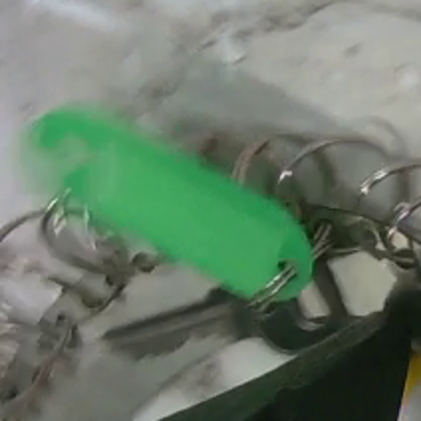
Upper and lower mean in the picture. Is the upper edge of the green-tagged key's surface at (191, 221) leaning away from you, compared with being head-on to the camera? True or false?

false

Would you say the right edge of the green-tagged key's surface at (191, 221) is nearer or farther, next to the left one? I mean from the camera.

nearer

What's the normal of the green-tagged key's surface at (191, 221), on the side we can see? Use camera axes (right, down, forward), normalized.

x=-0.50, y=0.33, z=-0.80

